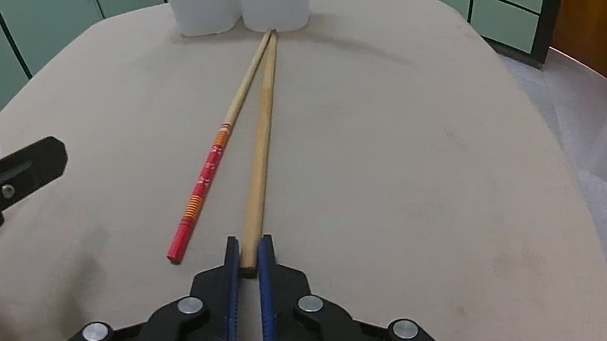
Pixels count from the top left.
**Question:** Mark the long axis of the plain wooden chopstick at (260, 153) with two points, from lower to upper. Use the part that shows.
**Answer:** (246, 276) and (273, 30)

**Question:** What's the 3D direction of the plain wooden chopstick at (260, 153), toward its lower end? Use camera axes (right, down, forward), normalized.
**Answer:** x=0.01, y=0.75, z=-0.66

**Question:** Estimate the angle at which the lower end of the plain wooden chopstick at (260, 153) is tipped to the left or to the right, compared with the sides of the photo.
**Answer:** left by 6°

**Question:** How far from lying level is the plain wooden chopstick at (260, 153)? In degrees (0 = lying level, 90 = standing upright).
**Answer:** 1°

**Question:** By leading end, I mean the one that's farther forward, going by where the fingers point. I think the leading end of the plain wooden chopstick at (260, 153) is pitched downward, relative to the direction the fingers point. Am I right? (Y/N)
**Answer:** N

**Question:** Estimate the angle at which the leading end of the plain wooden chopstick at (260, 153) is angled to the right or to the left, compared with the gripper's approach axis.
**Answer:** right by 7°

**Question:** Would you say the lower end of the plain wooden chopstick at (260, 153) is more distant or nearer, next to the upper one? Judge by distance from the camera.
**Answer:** nearer

